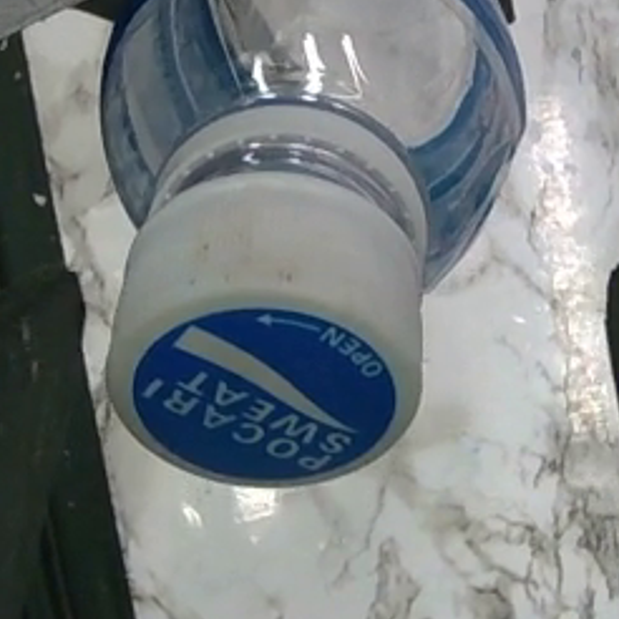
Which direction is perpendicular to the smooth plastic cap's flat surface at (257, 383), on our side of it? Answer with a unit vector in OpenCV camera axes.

(-0.05, 0.71, -0.70)

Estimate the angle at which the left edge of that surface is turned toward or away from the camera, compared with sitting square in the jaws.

0°

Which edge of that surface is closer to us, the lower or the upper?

The upper edge

